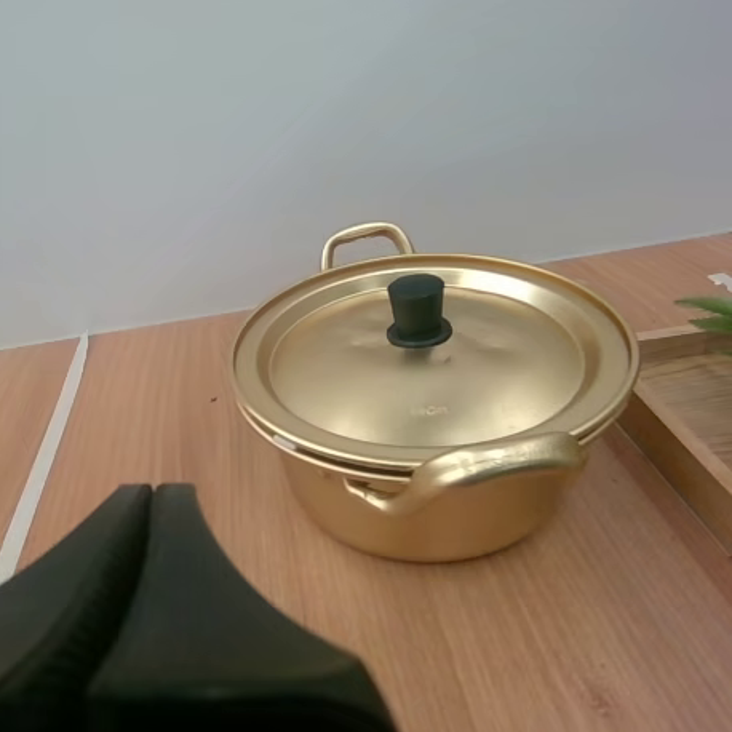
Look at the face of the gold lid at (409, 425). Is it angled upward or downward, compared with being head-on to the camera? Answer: up
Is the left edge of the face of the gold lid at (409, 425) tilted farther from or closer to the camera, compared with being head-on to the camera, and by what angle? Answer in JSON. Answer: {"direction": "farther", "degrees": 1}
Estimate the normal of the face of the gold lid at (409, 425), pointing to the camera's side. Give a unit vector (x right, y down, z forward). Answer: [-0.06, -0.82, -0.56]
